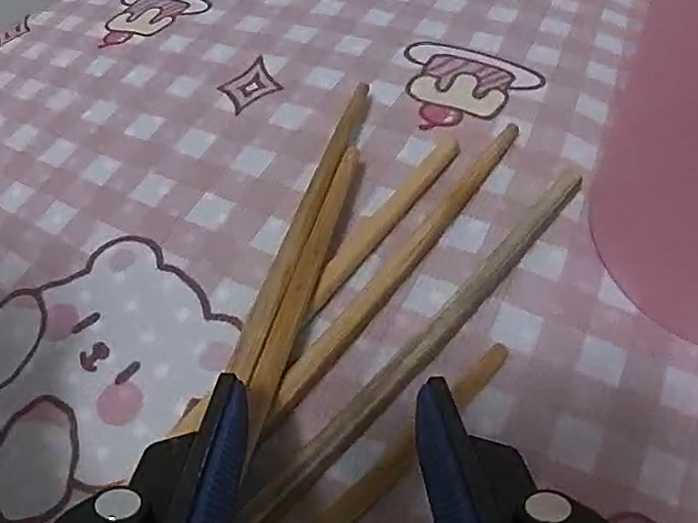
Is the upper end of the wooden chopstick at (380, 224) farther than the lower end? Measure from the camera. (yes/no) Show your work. Ends: upper (456, 140); lower (304, 308)
Axis, lower to upper (right, down, forward): [0.61, -0.67, 0.43]
Result: yes
